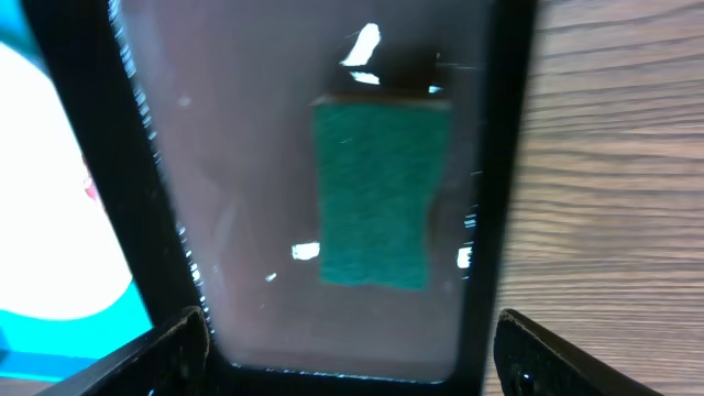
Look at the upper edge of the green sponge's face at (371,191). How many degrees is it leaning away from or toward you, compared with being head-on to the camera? toward me by 26 deg
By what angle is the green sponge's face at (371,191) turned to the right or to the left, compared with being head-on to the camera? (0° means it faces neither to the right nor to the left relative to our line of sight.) to the left by 6 deg
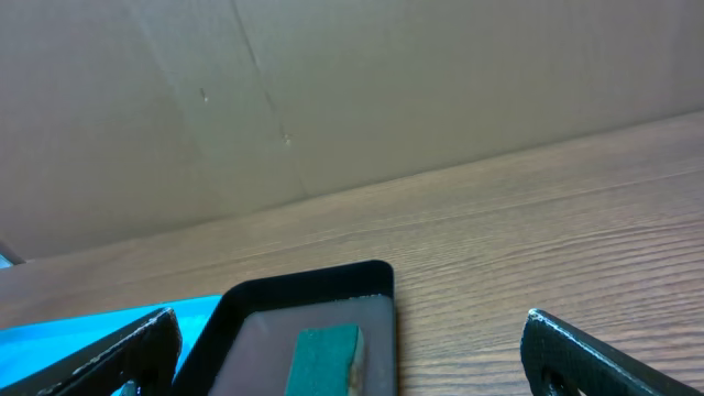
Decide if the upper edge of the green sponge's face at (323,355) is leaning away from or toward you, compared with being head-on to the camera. away from me
